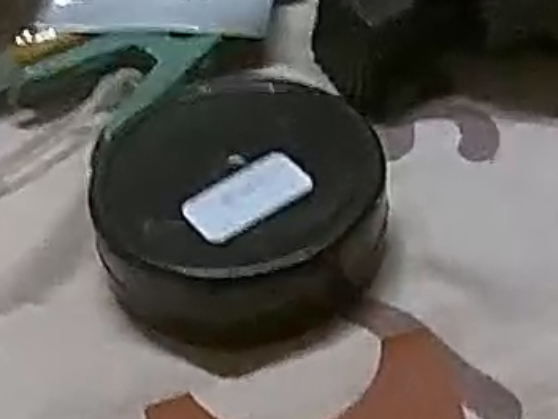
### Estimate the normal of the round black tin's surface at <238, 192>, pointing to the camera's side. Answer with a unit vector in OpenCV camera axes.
x=-0.06, y=-0.68, z=-0.74

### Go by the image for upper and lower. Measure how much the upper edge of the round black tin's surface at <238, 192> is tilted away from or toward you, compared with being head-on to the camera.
44° away

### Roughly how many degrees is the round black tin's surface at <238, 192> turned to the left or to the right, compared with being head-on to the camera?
7° left

